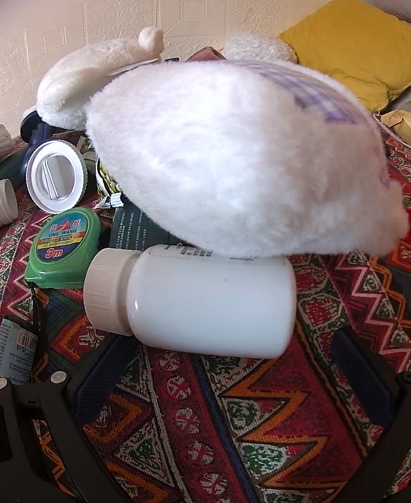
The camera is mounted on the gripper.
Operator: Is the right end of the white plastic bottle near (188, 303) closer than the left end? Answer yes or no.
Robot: yes
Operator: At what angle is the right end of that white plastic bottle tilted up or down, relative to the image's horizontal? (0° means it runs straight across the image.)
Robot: down by 7 degrees
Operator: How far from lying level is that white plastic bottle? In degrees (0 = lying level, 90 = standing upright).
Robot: 0 degrees
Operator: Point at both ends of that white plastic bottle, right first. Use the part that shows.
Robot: (295, 311) and (83, 287)
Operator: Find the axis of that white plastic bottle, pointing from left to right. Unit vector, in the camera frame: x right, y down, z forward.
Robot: x=0.99, y=0.08, z=-0.15
